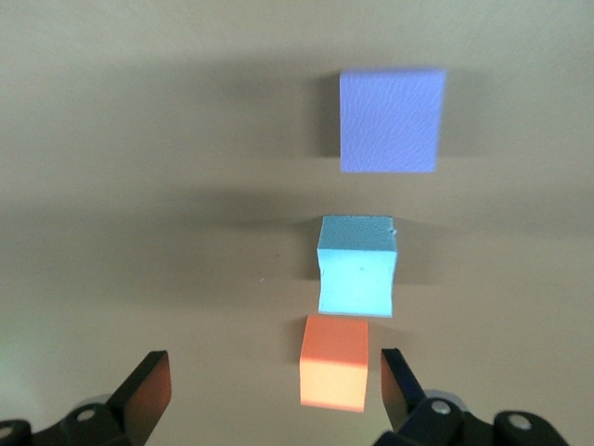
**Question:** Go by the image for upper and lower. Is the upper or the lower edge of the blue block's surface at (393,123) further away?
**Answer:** Lower

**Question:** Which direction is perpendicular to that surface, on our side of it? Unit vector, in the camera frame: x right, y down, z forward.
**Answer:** (-0.17, 0.43, -0.89)

